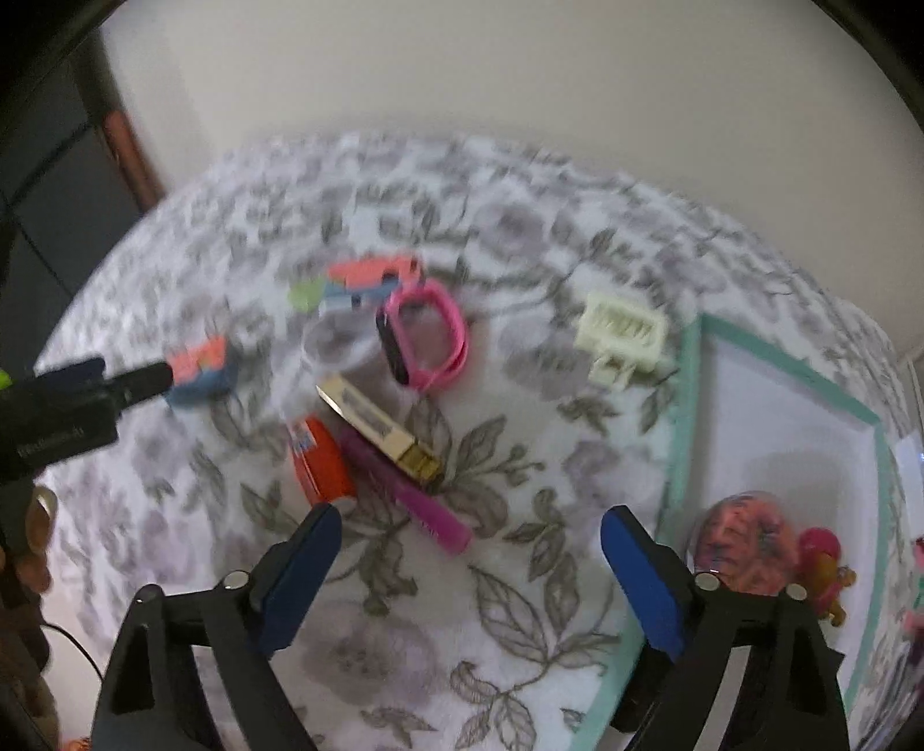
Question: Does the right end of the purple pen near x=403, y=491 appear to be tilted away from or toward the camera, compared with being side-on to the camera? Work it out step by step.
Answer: Ends: right x=466, y=547; left x=343, y=432
Axis, left to right (right, down, forward): x=0.75, y=0.58, z=-0.31
Result: toward

